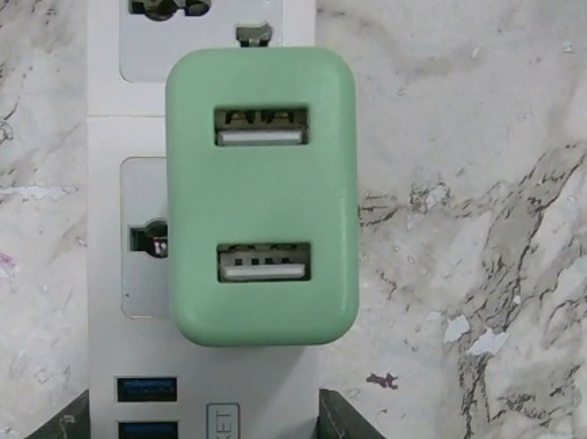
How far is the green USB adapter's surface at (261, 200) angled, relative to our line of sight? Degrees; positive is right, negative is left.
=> 1
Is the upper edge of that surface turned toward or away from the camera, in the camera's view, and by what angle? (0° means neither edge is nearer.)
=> away by 9°
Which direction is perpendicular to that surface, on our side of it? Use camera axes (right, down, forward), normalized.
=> [0.07, -0.13, -0.99]
